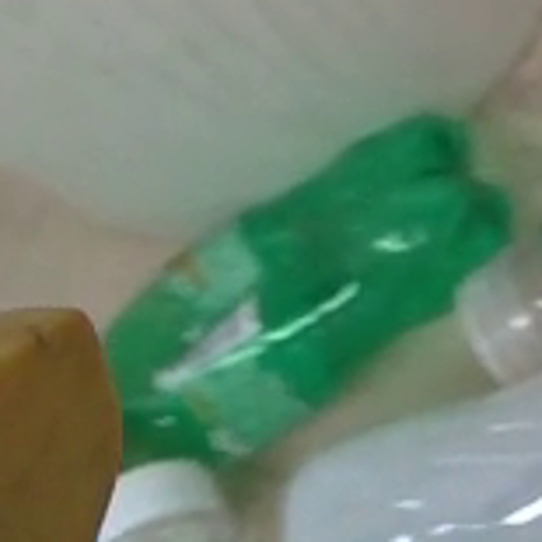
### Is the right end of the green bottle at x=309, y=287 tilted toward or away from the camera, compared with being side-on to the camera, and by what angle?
14 degrees toward

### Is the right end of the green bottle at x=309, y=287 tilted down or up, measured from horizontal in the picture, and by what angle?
37 degrees up

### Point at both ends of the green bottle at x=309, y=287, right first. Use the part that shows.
x=486, y=154 and x=109, y=439

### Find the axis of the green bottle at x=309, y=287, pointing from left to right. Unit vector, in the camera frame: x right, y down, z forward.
[0.77, -0.58, -0.26]

